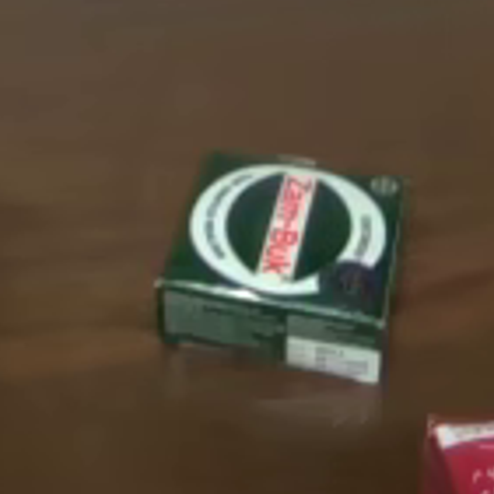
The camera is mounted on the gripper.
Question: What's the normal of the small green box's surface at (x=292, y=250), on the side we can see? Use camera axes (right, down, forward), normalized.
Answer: [0.02, -0.69, -0.73]

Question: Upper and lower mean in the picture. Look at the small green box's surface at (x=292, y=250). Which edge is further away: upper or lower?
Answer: The upper edge.

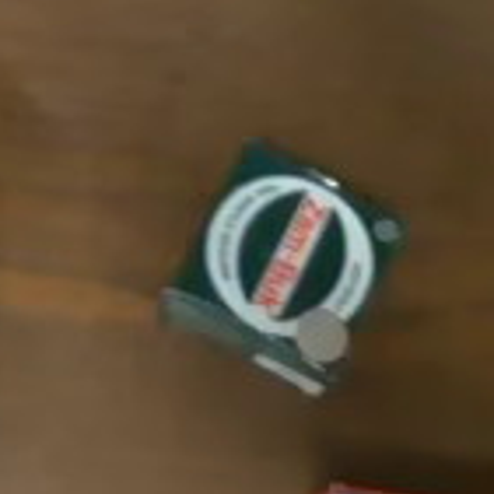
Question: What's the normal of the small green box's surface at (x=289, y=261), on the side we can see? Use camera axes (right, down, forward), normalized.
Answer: [0.19, -0.36, -0.91]

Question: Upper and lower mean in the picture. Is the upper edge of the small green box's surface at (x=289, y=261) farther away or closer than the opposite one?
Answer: Farther away.

